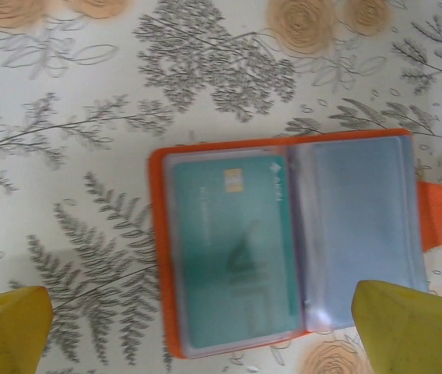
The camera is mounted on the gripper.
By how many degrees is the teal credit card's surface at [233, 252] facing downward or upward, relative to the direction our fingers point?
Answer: 27° upward
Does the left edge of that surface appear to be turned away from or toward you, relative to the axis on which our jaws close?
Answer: toward me
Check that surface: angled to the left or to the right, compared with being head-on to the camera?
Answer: to the right
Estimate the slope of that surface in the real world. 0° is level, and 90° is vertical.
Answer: 2°
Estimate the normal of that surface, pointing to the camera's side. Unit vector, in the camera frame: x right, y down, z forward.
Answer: (0.25, -0.02, -0.97)
